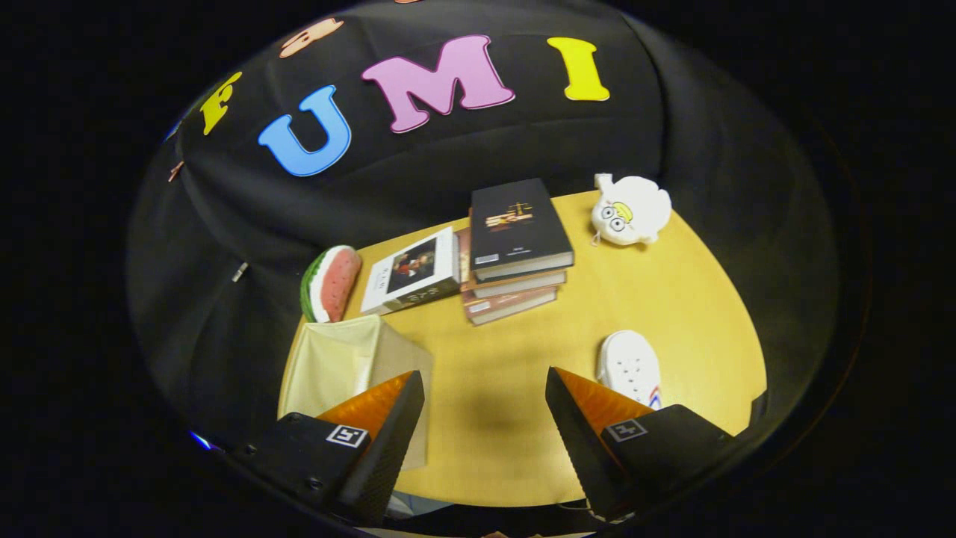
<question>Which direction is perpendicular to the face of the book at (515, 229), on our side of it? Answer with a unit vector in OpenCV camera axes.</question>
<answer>x=-0.29, y=-0.65, z=-0.70</answer>
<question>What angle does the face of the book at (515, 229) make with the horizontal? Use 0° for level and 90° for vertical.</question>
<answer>2°</answer>
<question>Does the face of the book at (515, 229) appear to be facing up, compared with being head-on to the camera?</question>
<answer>yep</answer>
